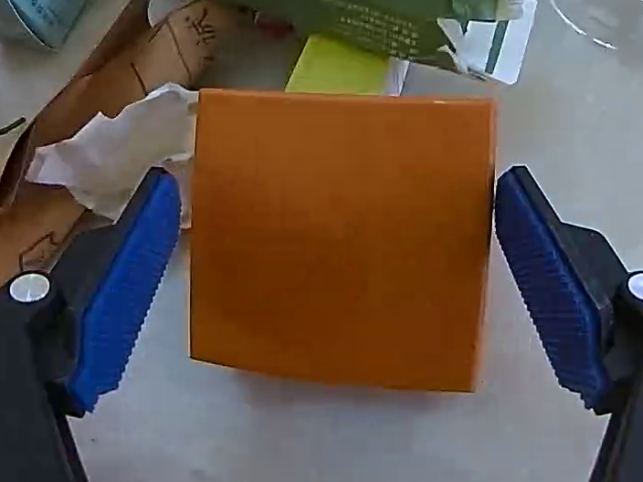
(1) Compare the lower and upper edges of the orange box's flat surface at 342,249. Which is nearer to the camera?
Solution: The upper edge.
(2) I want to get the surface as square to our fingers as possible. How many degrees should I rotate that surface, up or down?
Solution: Turn it down by 25 degrees.
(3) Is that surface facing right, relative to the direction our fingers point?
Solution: No.
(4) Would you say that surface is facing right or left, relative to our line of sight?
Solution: Left.
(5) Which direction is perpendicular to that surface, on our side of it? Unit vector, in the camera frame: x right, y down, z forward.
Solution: [-0.22, 0.19, -0.96]
